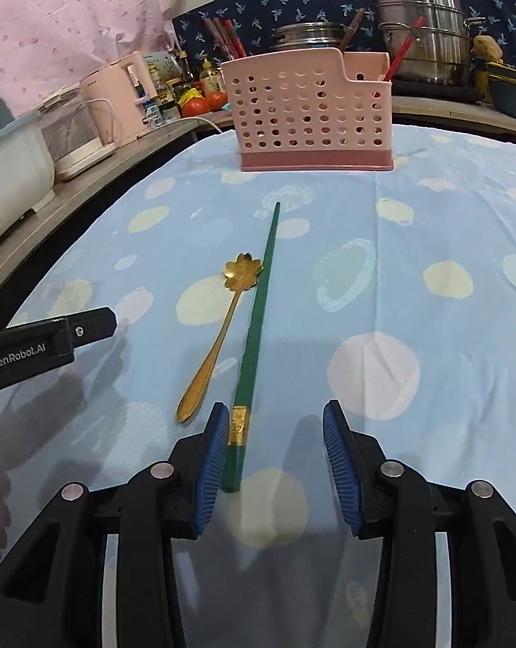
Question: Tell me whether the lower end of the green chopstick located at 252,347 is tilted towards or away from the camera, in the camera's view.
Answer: towards

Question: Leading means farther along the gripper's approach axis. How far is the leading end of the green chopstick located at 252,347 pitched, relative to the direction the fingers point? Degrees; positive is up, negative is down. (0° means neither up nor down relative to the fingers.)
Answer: 35

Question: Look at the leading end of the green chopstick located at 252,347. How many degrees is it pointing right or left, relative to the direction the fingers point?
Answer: right by 6 deg

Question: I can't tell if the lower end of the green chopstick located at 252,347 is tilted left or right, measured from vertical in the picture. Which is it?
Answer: left

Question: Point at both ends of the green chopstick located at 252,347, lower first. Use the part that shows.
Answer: 229,492 and 278,202

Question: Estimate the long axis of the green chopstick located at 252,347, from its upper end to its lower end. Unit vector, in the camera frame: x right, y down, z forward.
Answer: [-0.12, 0.74, -0.66]

